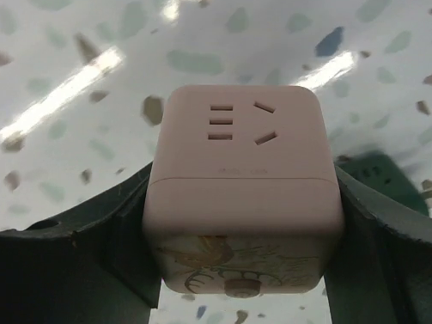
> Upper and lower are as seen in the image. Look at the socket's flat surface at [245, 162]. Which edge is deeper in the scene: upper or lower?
The upper edge.
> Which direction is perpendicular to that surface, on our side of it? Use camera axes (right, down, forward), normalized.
[0.00, -0.59, -0.81]
